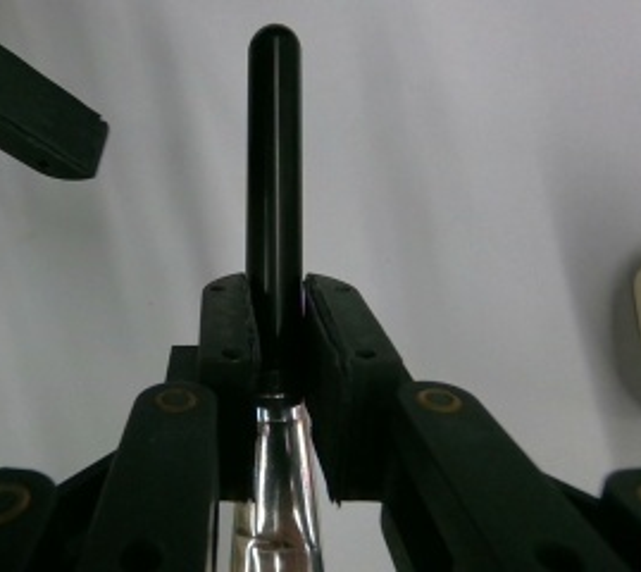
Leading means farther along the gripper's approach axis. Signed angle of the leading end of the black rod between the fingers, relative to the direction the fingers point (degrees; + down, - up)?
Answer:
-71
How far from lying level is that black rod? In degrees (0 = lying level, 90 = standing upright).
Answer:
3 degrees.
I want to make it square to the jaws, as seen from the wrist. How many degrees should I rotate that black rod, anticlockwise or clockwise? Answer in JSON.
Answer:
{"turn": "clockwise", "degrees": 1}
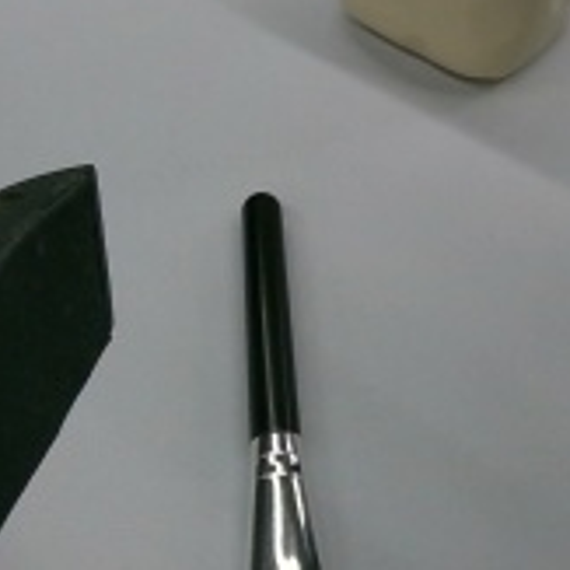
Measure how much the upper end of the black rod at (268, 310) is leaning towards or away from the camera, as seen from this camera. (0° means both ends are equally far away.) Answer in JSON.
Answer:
{"direction": "away", "degrees": 34}
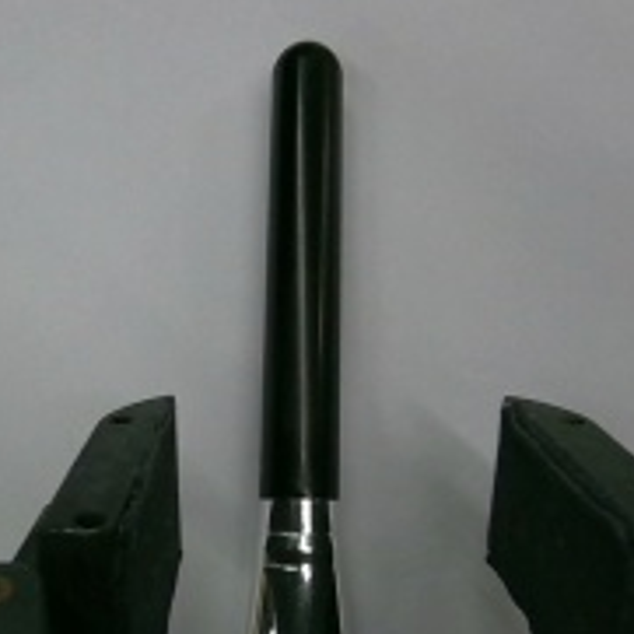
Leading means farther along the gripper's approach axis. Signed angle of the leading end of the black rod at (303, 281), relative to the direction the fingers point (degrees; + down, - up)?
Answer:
-61
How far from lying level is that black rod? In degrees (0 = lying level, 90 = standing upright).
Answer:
1 degree.
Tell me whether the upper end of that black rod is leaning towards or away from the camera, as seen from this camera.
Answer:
Away.
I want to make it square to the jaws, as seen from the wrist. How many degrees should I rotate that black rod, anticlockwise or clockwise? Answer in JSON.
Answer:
{"turn": "anticlockwise", "degrees": 2}
